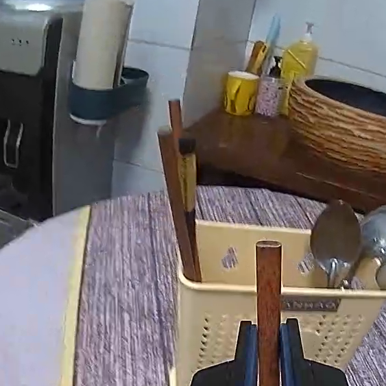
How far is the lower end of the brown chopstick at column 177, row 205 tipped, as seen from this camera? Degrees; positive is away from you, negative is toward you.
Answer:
33
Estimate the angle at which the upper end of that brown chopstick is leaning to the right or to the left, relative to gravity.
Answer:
15 degrees left
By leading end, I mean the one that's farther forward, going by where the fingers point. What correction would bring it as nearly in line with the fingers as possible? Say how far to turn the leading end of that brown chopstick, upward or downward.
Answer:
Turn it 69 degrees up
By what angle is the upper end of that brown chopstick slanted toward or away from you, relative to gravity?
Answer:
4 degrees toward
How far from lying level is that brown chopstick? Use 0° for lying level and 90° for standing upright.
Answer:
75 degrees
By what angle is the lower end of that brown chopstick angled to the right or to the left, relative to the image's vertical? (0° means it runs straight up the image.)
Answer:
11 degrees right
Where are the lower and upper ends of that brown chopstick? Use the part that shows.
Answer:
column 193, row 282 and column 164, row 127
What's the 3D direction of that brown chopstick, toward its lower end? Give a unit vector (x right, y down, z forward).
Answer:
[0.14, 0.85, 0.51]
